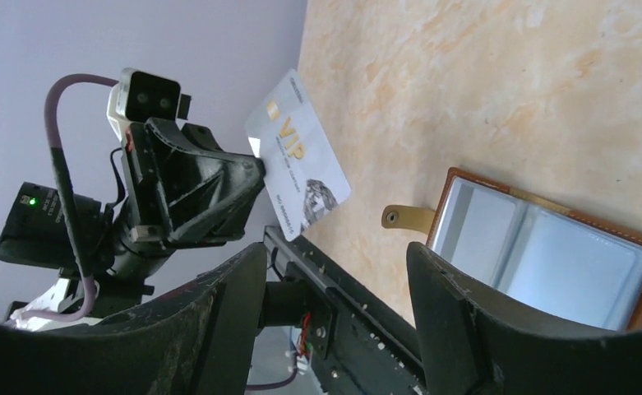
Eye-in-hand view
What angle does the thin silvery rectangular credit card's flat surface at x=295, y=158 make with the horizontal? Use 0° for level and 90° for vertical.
26°
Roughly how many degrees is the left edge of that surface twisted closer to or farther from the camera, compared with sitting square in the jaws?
39° farther from the camera
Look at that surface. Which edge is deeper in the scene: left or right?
The left edge
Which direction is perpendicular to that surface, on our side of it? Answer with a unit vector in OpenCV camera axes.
[-0.67, -0.05, -0.74]
